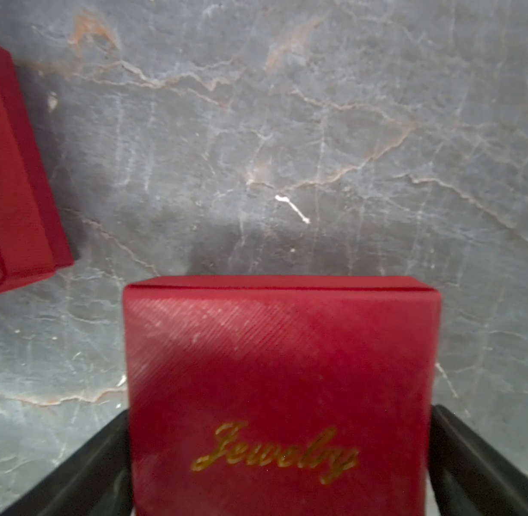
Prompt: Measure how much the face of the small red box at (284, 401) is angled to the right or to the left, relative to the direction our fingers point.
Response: left by 2 degrees

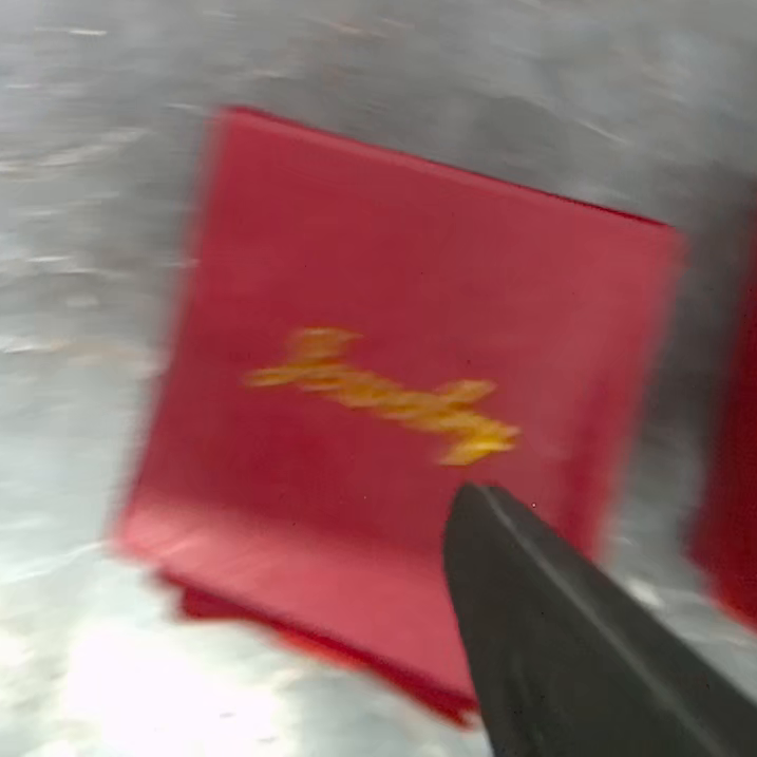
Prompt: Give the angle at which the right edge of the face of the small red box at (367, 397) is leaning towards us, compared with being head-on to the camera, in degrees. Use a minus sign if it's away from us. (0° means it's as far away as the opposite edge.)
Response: -8

